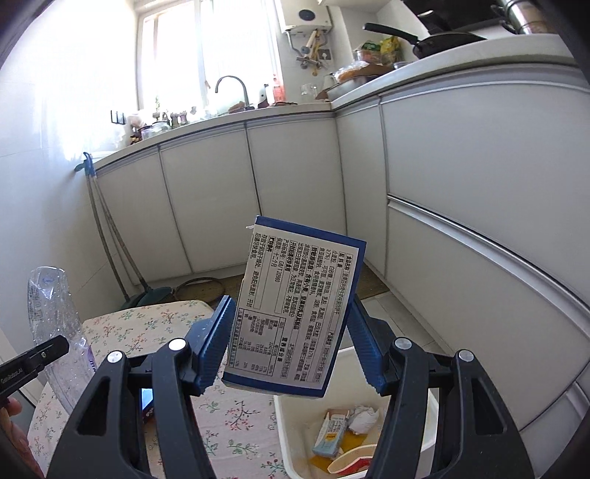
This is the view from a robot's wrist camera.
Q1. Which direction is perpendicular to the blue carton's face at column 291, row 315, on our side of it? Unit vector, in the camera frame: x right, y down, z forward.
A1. [0.02, -0.20, -0.98]

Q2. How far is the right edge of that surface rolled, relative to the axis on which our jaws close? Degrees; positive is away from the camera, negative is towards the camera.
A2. 0

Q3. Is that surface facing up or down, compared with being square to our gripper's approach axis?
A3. Up.

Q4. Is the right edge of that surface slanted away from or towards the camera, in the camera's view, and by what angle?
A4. 0°.

